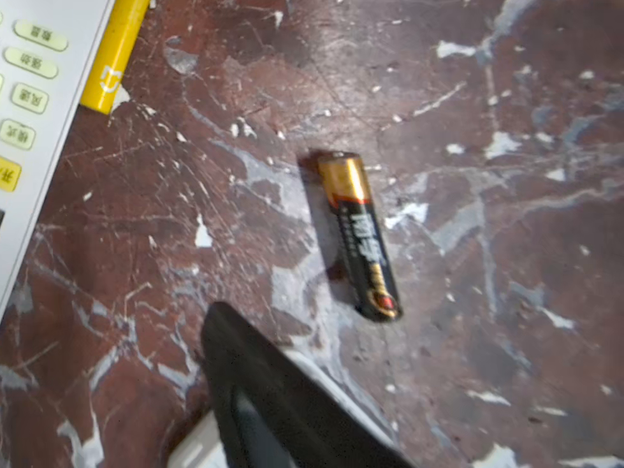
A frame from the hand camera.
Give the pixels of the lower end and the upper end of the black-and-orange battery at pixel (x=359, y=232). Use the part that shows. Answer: (x=383, y=322) and (x=337, y=152)
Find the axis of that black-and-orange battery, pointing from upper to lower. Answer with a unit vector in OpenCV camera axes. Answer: x=0.16, y=0.95, z=0.27
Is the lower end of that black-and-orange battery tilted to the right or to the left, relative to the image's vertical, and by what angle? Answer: 15° right
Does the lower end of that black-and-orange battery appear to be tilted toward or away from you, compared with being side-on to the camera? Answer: away
